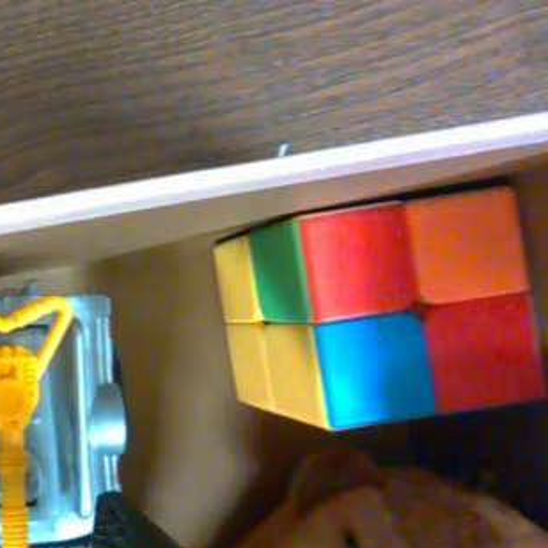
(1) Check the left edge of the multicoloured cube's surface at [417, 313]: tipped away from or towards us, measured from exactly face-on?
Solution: towards
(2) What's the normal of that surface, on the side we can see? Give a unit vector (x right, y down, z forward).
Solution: (0.44, -0.08, -0.89)
